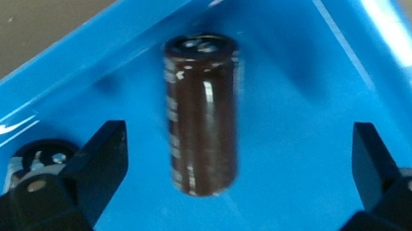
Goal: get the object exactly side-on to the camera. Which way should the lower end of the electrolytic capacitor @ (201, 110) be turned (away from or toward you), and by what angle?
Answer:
turn it toward me by 31 deg
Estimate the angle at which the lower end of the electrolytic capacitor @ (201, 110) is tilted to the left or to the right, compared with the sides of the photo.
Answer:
right by 1 deg
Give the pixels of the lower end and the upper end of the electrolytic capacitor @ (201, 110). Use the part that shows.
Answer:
(203, 197) and (199, 33)
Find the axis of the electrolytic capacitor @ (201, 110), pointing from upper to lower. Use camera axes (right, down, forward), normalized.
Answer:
(0.04, 0.87, 0.50)
